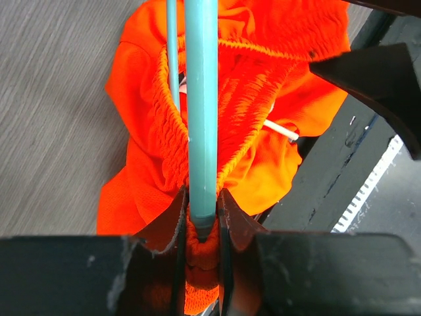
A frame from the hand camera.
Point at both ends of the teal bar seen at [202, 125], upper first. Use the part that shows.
[203, 0] and [201, 237]
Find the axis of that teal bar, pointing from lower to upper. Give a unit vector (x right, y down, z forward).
[0.02, -0.92, -0.38]
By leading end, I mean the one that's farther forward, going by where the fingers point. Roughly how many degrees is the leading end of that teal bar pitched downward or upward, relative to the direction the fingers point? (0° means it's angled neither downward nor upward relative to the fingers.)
Up by 62°
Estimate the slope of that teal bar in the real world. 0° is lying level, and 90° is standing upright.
11°
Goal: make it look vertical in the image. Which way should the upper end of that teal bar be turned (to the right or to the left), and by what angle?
0°
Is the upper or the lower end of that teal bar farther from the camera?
Lower
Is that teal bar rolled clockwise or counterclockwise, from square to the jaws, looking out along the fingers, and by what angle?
CW by 1°
